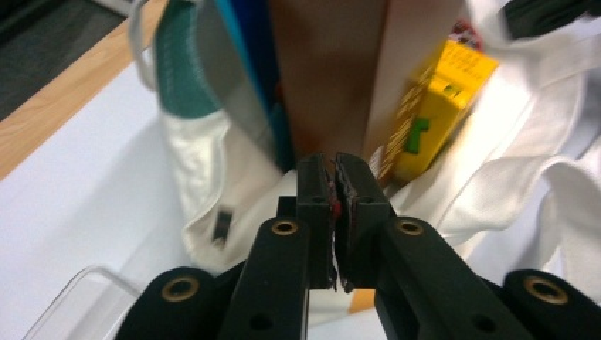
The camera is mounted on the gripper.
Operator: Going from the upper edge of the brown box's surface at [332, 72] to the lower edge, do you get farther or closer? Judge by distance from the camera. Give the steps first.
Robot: Normal (right, down, forward): [-0.63, 0.68, -0.37]
Result: Farther.
